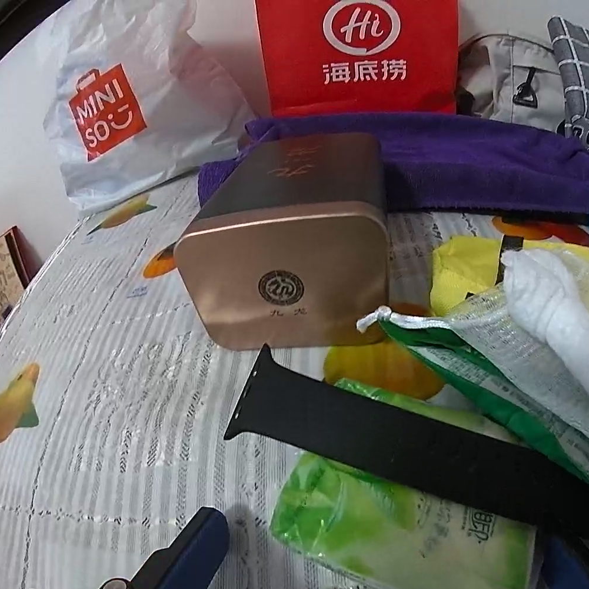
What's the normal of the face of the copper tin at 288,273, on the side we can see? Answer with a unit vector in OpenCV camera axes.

[-0.14, 0.60, -0.79]

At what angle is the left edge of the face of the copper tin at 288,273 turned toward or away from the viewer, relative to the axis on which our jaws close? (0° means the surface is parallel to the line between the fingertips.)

Toward the viewer by 1°

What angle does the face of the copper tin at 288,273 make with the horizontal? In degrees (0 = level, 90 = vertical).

87°

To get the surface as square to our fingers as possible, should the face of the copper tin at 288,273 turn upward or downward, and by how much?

Turn it upward by 40°

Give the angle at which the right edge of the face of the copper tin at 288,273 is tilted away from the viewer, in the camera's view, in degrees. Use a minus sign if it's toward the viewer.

-11

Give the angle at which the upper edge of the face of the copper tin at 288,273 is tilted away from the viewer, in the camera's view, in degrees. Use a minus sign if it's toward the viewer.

-34

